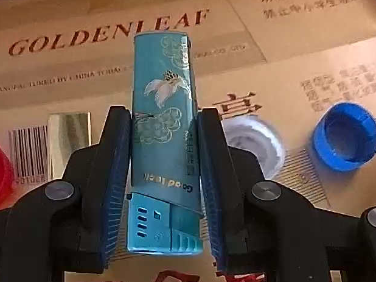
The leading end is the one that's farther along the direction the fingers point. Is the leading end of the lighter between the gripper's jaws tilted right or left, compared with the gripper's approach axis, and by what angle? 0 degrees
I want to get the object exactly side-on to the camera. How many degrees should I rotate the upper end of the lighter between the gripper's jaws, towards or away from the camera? turn it towards the camera by 22 degrees
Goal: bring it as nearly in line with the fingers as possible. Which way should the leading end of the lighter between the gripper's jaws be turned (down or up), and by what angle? turn it down by 36 degrees
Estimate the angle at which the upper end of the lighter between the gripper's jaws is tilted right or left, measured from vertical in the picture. 0 degrees
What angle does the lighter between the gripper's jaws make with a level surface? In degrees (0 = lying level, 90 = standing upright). 7 degrees
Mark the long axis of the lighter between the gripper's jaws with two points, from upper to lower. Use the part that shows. <164, 31> and <164, 255>
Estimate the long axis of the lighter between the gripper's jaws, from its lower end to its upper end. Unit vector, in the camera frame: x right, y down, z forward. (-0.03, -0.94, 0.35)
